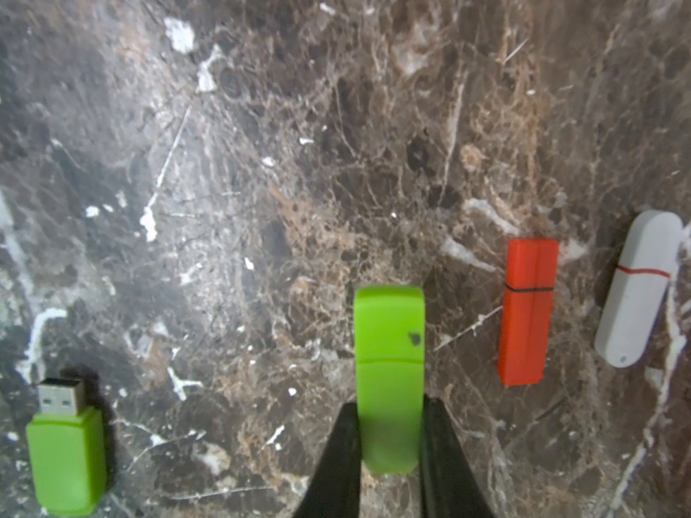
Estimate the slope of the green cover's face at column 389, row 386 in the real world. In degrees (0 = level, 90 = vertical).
4 degrees

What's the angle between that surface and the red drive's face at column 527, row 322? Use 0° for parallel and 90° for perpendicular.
4 degrees

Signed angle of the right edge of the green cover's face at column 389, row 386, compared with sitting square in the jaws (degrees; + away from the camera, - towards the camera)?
3

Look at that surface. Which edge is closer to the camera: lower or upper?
upper

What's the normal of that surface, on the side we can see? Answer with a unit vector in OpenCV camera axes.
(-0.10, 0.36, -0.93)

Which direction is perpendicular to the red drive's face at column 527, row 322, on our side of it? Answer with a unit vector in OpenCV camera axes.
(-0.09, 0.29, -0.95)

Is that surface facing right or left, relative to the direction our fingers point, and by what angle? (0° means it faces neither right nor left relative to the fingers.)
right by 4 degrees

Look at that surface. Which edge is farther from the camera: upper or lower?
lower

